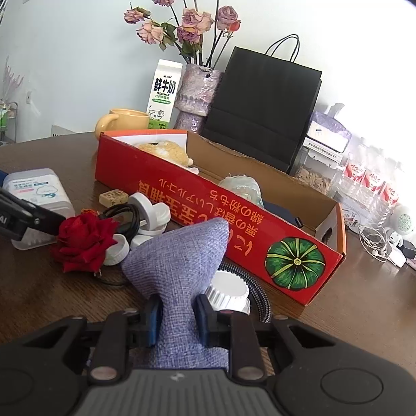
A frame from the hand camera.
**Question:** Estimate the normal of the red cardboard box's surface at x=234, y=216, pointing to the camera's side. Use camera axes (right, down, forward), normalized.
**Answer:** (-0.47, 0.28, -0.84)

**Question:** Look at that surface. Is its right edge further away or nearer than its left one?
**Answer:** nearer

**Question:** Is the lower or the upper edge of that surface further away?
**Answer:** lower

